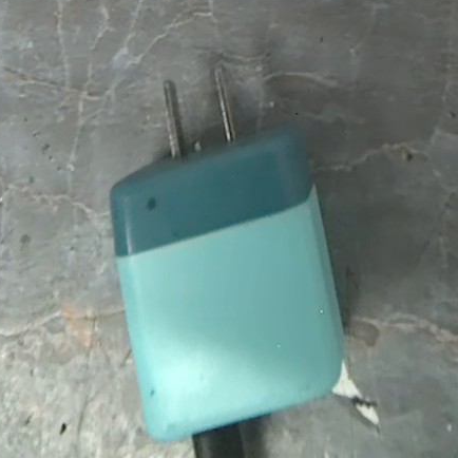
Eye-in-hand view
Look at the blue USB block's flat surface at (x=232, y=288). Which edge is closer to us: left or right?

Right.

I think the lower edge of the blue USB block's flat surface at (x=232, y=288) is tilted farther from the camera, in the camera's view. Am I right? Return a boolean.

True

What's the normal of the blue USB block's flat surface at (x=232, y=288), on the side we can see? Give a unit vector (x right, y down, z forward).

[-0.17, 0.24, -0.96]

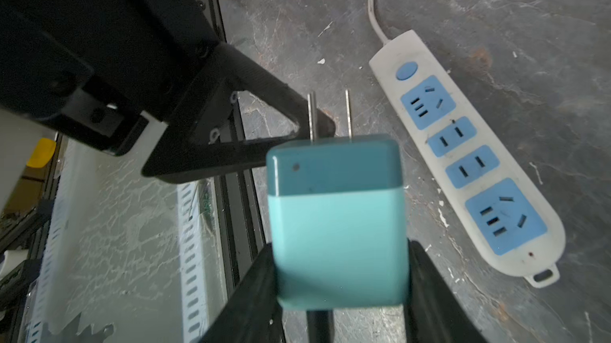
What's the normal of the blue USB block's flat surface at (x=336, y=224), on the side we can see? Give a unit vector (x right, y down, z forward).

[-0.17, 0.20, -0.97]

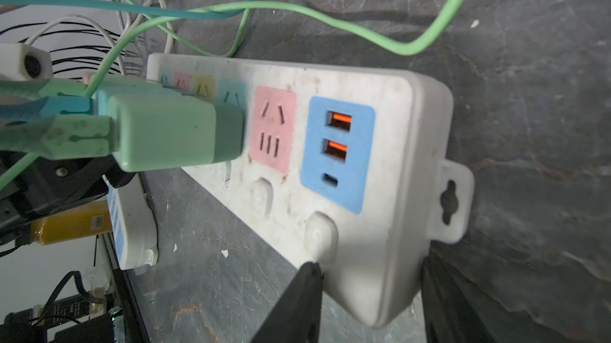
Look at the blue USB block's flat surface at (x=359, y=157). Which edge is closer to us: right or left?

Right.

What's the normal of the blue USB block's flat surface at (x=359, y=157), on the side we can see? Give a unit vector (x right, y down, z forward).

[-0.77, 0.07, -0.63]

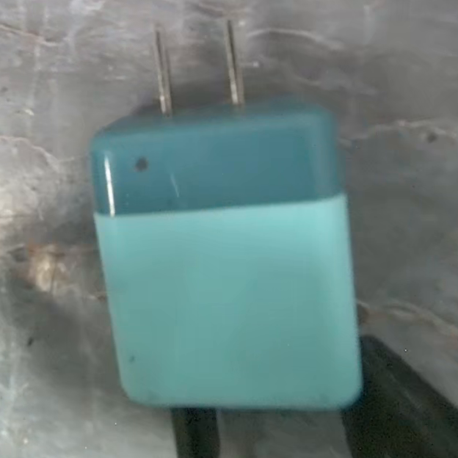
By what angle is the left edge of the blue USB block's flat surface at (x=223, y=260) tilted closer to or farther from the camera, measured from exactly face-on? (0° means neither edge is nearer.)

Farther by 1°.

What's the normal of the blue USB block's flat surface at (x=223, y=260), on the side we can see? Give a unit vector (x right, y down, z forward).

[-0.01, 0.32, -0.95]

